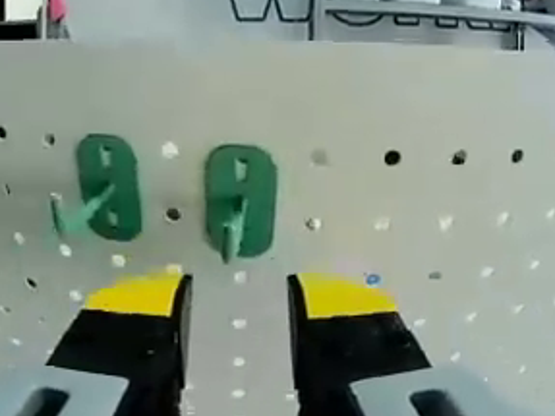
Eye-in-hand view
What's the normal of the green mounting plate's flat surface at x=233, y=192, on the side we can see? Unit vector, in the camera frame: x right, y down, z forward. [-0.04, 0.44, -0.90]
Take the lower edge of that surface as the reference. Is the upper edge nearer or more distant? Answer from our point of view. nearer
